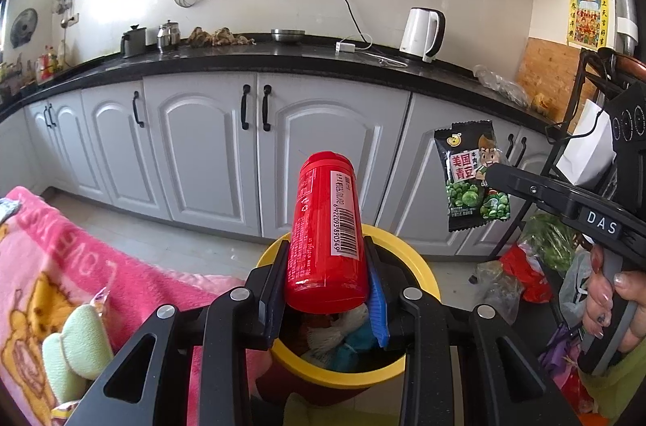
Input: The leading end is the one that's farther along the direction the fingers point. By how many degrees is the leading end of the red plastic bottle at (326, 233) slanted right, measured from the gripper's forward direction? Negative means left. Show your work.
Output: Ends: upper (324, 151); lower (326, 314)
Axis, lower to upper (right, down, forward): x=0.00, y=-0.71, z=0.70
Fingers: x=-0.01, y=-0.36, z=0.93
Result: 0
